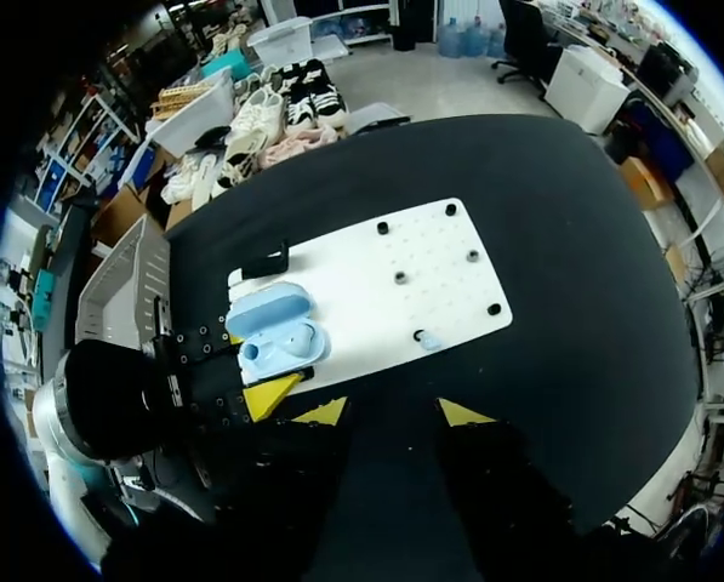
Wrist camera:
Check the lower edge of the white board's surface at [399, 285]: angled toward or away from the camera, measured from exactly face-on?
Toward the camera

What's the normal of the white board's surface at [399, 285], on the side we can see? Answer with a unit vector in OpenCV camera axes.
(-0.16, -0.28, -0.95)

